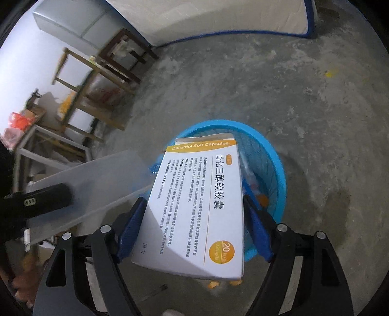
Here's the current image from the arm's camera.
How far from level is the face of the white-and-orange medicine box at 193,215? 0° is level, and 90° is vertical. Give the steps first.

Normal (right, down, forward): x=-0.21, y=-0.69, z=-0.69
Up: x=-0.53, y=-0.31, z=-0.79
Result: 29 degrees

